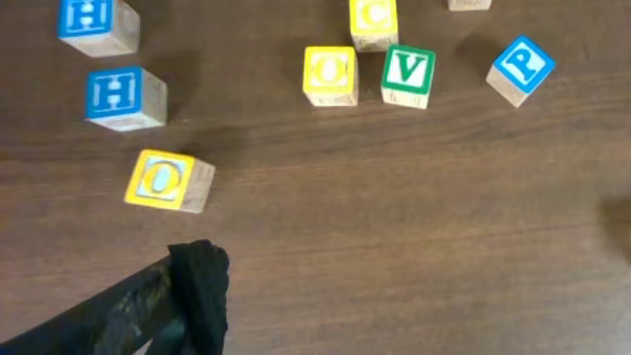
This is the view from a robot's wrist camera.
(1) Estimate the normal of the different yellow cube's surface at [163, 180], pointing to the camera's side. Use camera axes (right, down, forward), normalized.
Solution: [-0.19, -0.17, -0.97]
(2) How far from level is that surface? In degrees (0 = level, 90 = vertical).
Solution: 1°
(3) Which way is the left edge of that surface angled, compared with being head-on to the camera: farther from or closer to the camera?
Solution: Farther from the camera
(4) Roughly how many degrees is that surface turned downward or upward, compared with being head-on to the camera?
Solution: Upward by 12°
